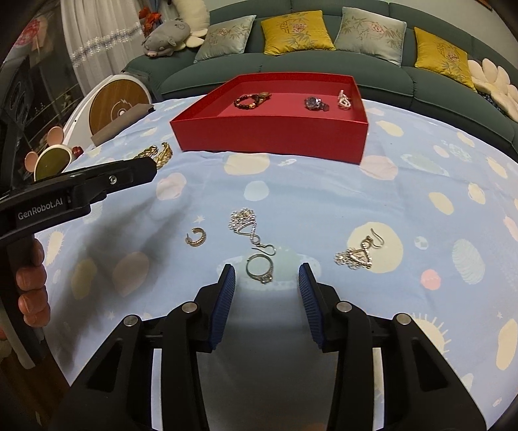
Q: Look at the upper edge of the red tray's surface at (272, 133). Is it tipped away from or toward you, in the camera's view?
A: Toward
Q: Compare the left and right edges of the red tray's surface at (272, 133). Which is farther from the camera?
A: Left
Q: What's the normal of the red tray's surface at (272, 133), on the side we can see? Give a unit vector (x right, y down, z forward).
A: [-0.31, 0.78, -0.54]
